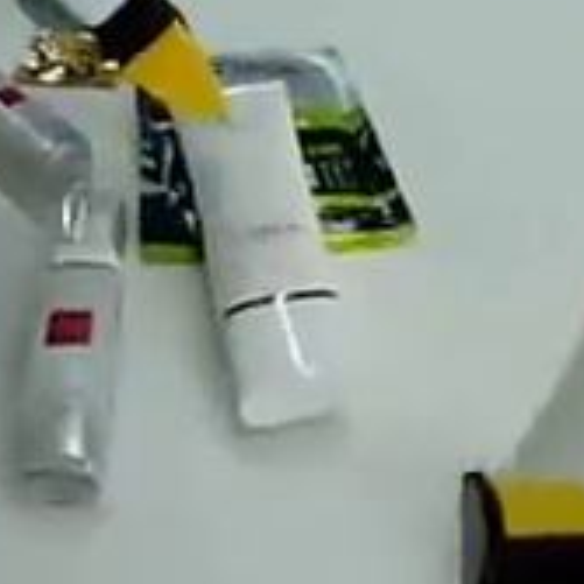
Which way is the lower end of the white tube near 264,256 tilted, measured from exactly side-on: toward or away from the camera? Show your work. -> Ends: lower 293,424; upper 231,88
Axis, upper to lower (right, down, forward): x=0.15, y=0.73, z=-0.67
Result: Toward the camera
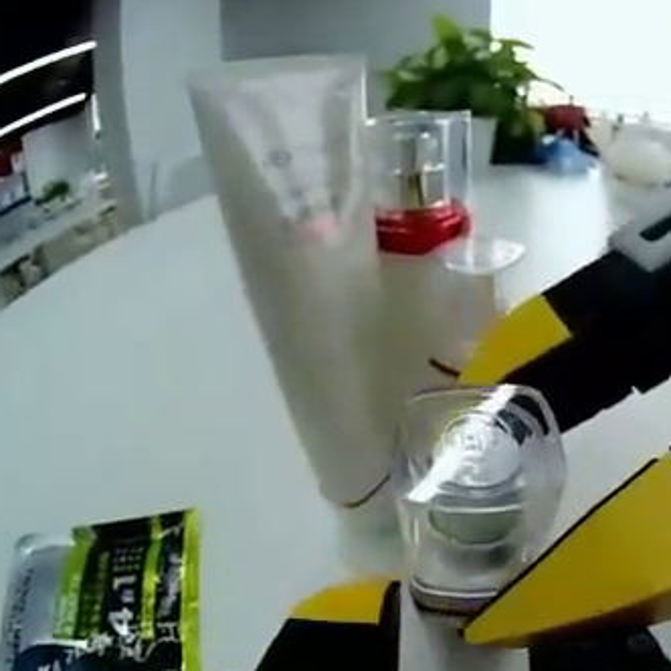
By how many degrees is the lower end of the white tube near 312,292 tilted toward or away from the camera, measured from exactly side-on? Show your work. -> Ends: lower 377,530; upper 274,52
Axis, upper to lower (right, down, forward): x=0.20, y=0.87, z=0.46
Result: Away from the camera by 30 degrees
